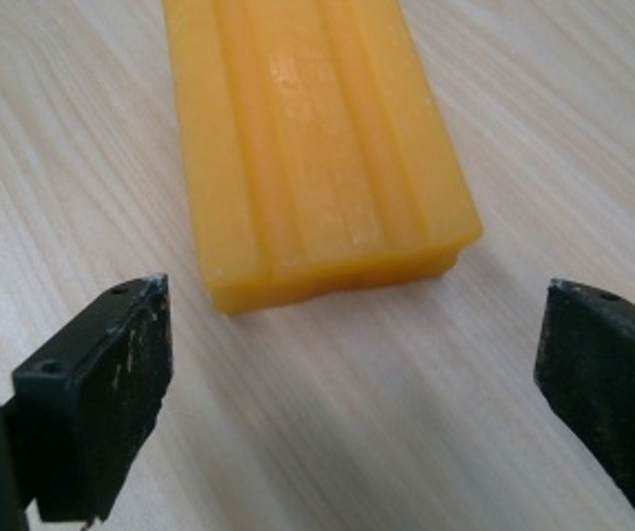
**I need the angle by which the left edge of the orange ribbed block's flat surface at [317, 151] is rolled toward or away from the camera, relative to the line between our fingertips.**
Toward by 3 degrees.

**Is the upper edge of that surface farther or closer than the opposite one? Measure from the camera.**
Farther.

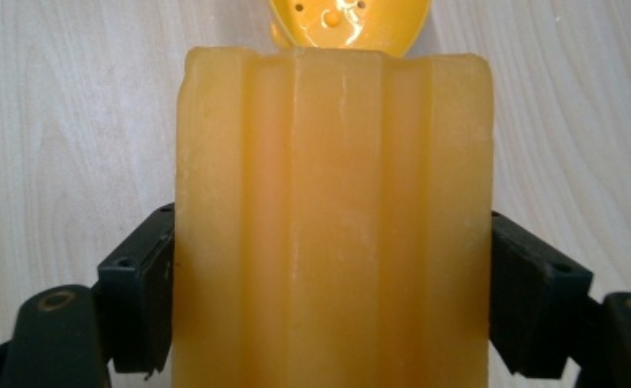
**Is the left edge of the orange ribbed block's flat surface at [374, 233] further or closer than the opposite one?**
Closer.

